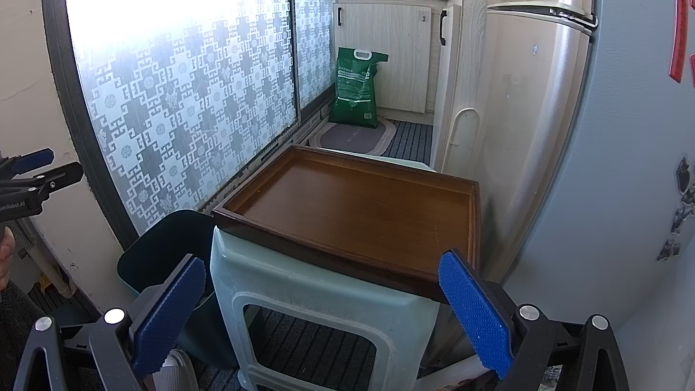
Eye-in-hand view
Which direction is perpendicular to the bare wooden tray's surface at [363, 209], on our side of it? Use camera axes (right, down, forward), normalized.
[0.03, -0.79, -0.61]

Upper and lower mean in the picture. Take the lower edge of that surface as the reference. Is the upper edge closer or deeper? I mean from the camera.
Deeper

